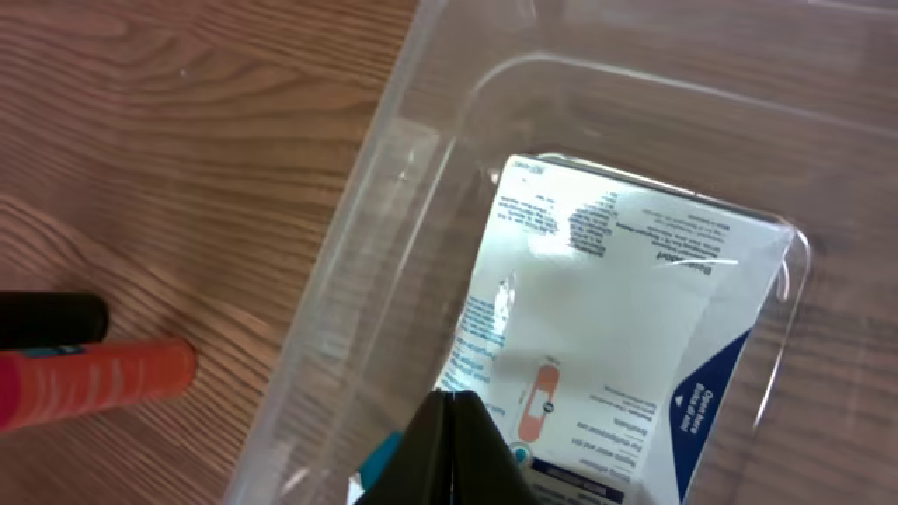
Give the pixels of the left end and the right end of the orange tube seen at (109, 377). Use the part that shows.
(0, 392) and (195, 365)
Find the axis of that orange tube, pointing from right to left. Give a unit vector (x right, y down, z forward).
(-0.27, -0.12, -0.95)
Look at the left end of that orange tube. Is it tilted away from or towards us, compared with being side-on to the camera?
towards
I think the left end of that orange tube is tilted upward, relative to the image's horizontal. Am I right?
nope
